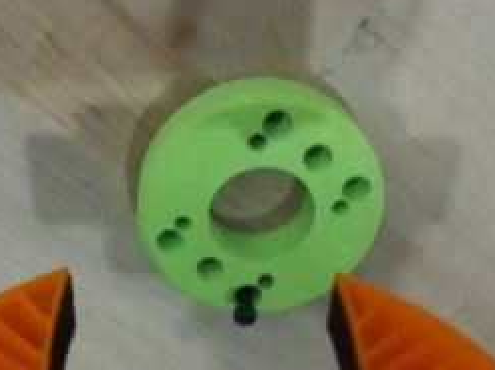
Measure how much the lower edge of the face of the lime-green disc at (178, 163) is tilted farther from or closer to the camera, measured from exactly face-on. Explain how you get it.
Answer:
Normal (right, down, forward): (0.10, 0.45, -0.89)
Result: farther from the camera by 25°
